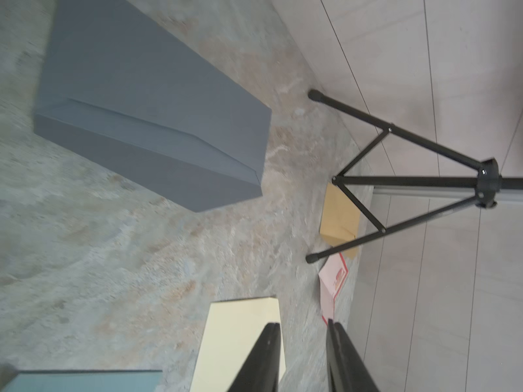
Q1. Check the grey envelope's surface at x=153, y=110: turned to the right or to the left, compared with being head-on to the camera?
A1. Right

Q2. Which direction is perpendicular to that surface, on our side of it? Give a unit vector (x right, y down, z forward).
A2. x=0.68, y=0.07, z=-0.73

